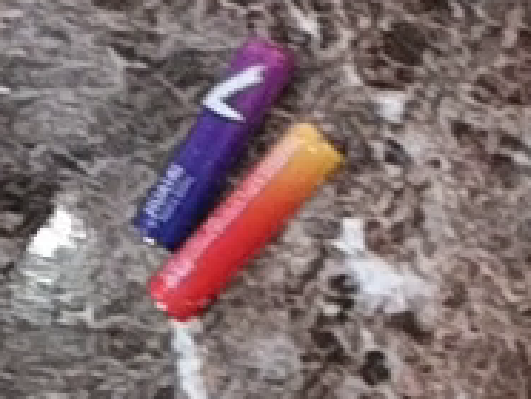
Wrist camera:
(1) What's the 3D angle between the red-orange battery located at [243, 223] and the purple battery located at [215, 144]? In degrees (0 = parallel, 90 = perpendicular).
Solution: 12 degrees.
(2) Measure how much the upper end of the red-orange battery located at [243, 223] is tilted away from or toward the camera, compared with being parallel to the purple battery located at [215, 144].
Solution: 2 degrees toward.
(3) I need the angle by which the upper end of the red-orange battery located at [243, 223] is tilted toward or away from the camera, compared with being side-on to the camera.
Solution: 4 degrees toward.
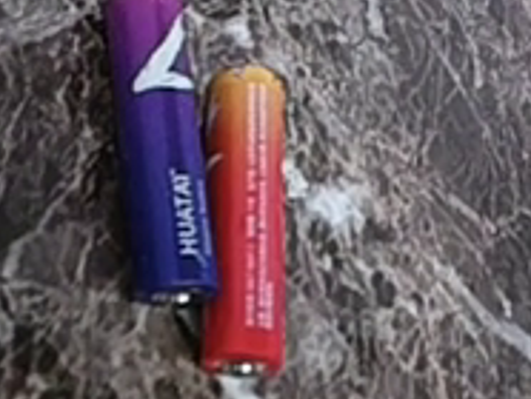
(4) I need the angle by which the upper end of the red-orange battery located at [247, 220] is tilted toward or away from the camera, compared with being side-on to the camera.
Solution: 26 degrees away.
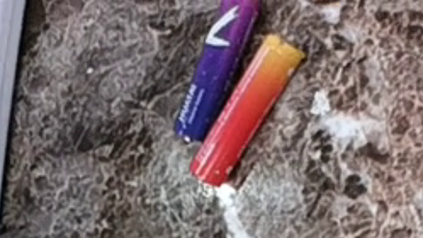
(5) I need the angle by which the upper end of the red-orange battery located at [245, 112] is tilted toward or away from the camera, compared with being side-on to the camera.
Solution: 5 degrees toward.
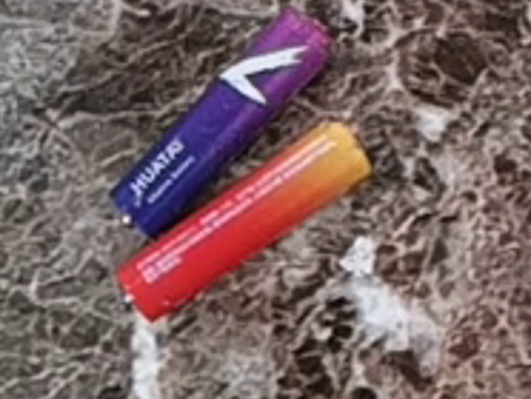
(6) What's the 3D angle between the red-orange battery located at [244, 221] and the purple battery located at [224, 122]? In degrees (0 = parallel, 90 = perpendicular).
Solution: 9 degrees.
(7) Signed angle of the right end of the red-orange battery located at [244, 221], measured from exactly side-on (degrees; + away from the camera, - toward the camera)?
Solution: 1
